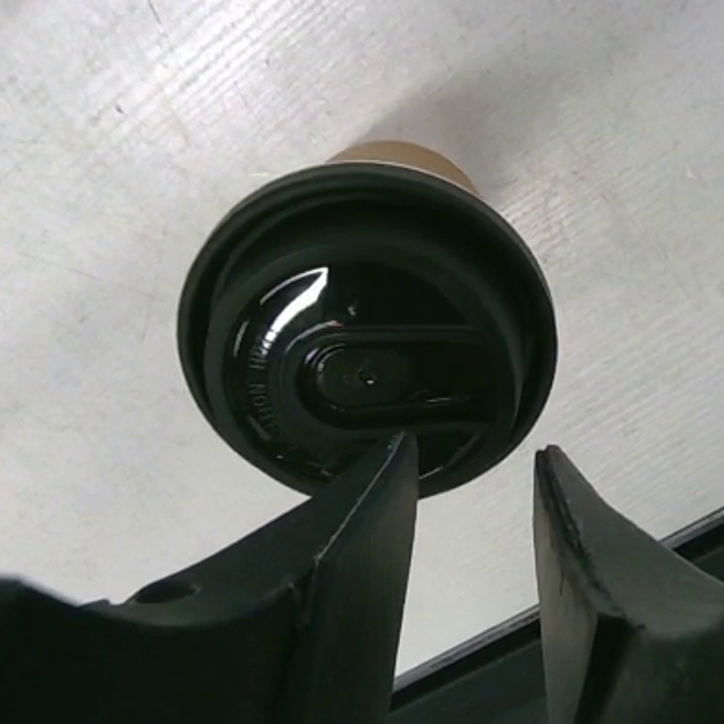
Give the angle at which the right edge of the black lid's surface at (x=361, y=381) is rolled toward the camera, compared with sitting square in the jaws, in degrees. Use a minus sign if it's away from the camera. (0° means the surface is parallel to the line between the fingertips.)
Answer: -4
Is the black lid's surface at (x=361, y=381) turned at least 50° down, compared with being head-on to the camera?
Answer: no
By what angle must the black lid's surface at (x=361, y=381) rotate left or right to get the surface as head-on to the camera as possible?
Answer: turn it right by 7°
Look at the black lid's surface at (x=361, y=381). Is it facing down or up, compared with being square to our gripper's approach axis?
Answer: up
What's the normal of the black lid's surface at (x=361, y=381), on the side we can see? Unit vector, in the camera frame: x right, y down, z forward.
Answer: [-0.11, 0.47, -0.88]
